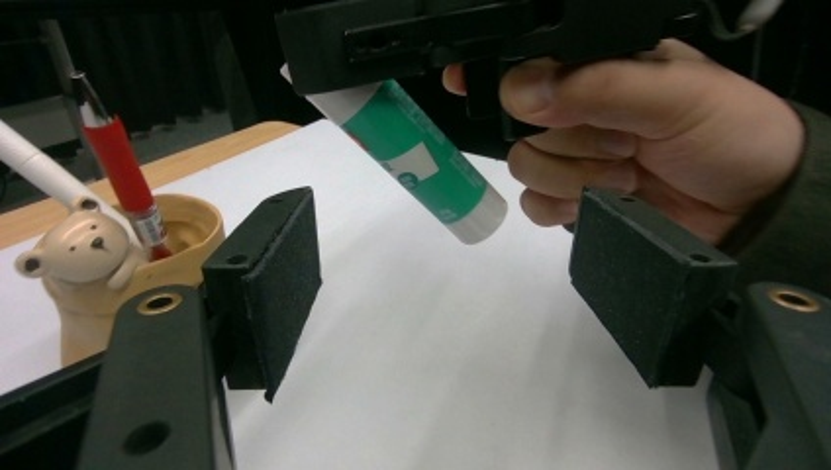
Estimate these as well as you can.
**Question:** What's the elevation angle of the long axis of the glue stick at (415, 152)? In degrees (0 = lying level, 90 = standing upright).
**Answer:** 43 degrees.

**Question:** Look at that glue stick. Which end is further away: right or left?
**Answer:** Right.

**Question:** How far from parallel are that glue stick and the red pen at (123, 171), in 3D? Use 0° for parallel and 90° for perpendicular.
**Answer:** 48 degrees.

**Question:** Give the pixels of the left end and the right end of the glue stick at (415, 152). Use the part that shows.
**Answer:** (327, 70) and (496, 228)

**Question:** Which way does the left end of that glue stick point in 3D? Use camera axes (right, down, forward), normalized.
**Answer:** x=-0.69, y=-0.55, z=-0.47

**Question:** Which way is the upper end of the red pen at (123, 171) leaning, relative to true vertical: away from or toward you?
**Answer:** Toward.

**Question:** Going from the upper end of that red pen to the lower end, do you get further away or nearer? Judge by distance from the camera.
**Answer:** Further away.

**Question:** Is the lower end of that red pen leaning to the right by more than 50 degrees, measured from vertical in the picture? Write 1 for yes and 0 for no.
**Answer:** 0

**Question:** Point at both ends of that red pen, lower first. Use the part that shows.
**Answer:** (165, 257) and (74, 71)

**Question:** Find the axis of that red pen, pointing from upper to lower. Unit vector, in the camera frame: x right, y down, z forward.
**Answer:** x=-0.09, y=0.70, z=0.71

